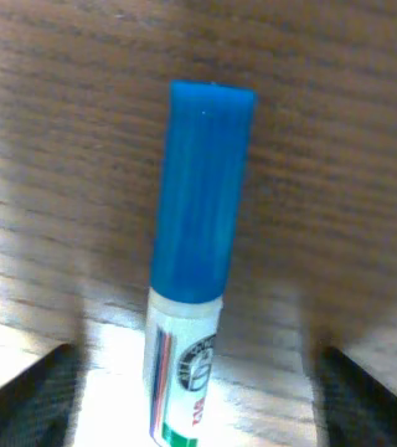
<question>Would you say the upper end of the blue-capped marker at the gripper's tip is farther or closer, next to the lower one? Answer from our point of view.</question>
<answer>Closer.</answer>
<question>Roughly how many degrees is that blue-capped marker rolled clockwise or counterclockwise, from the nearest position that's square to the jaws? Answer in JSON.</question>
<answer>{"direction": "clockwise", "degrees": 7}</answer>
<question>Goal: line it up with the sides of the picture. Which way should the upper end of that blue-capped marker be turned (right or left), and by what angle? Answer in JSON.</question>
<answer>{"turn": "left", "degrees": 8}</answer>
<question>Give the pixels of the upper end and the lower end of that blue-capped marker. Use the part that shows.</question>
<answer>(217, 84) and (166, 446)</answer>
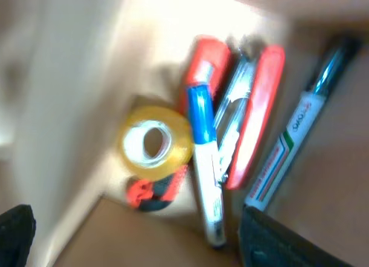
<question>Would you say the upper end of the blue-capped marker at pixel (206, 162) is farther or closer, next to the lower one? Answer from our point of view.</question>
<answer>Closer.</answer>
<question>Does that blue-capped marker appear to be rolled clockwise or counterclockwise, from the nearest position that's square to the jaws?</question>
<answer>Counterclockwise.</answer>
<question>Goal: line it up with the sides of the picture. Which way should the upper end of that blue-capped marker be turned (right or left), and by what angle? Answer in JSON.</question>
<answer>{"turn": "right", "degrees": 6}</answer>
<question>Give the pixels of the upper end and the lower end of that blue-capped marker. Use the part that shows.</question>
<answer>(197, 85) and (216, 247)</answer>
